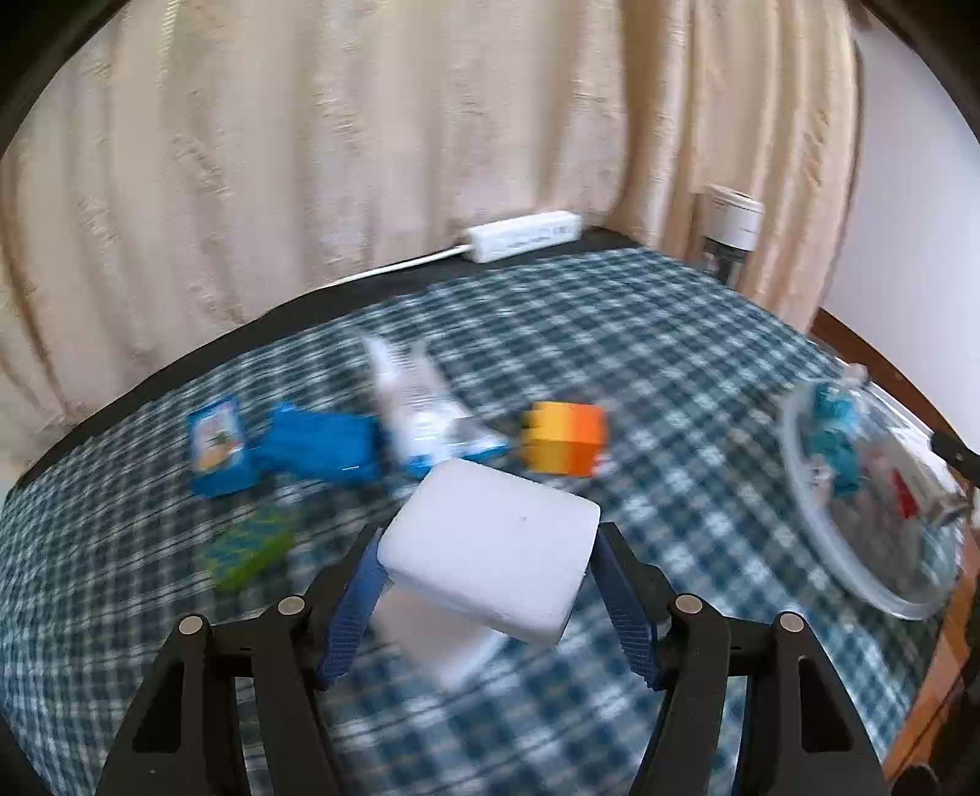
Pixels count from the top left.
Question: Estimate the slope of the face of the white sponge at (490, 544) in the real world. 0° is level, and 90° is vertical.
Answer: 0°

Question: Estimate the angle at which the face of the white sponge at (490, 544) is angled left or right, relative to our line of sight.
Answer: Left by 2°

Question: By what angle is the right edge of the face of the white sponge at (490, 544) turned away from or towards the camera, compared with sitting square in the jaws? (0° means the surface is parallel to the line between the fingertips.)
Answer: Towards by 2°

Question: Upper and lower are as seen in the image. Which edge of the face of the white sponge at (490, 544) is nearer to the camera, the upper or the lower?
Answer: Lower

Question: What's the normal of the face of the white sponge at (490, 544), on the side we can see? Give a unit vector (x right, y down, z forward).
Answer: (-0.03, -0.74, -0.67)

